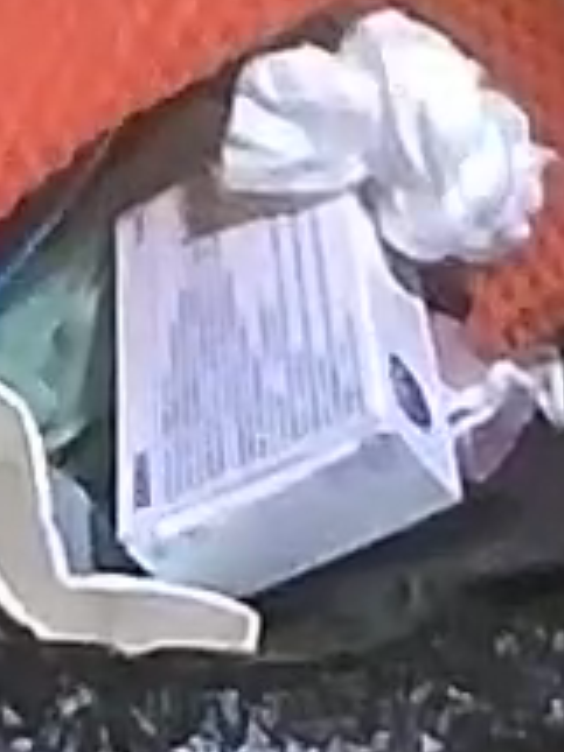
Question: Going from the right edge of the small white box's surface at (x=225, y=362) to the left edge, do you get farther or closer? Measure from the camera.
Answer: farther

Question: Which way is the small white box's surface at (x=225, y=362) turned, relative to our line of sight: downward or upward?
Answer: up

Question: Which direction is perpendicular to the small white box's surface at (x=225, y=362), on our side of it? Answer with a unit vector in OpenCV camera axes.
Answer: x=-0.55, y=-0.51, z=-0.66

